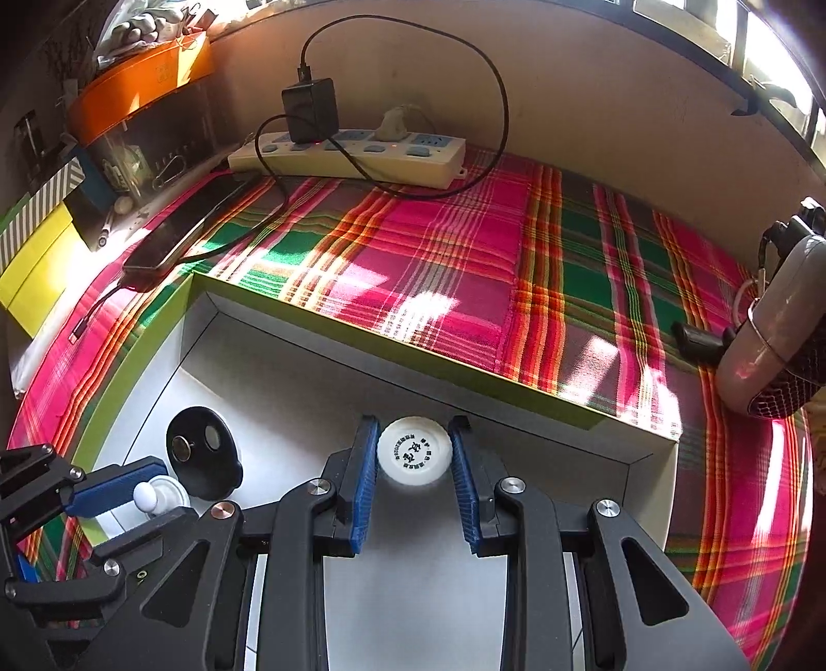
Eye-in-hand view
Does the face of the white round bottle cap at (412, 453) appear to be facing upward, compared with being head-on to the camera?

yes

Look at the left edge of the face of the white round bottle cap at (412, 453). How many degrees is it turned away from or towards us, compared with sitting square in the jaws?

away by 2 degrees

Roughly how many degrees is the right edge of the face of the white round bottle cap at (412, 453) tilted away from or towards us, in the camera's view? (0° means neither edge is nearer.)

towards by 1 degree

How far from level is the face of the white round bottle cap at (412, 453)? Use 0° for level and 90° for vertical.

5 degrees

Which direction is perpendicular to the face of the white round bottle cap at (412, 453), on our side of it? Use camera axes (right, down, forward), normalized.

(-0.02, -0.52, -0.85)

